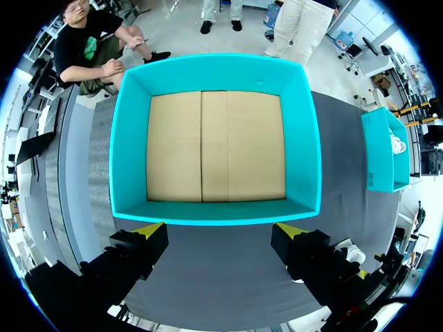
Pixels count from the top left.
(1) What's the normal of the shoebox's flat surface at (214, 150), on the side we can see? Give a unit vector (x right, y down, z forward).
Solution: x=0.02, y=-0.03, z=-1.00
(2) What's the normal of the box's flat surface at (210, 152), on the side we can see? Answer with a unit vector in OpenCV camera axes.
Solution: x=0.02, y=-0.03, z=-1.00
